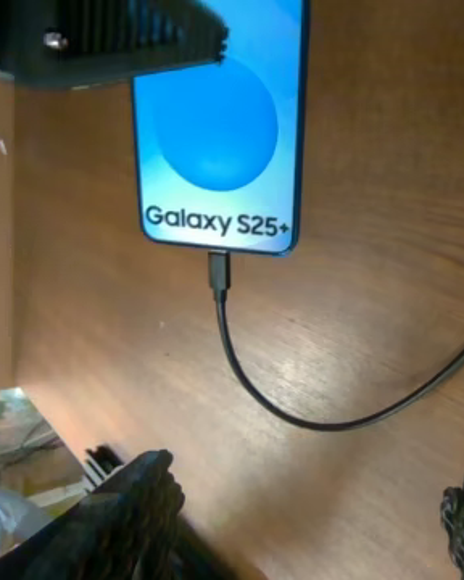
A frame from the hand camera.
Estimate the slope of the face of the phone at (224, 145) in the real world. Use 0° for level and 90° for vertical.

38°

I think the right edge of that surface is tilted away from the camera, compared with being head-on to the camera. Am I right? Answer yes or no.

no

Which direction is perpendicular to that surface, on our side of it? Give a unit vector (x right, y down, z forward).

(-0.30, 0.32, -0.90)

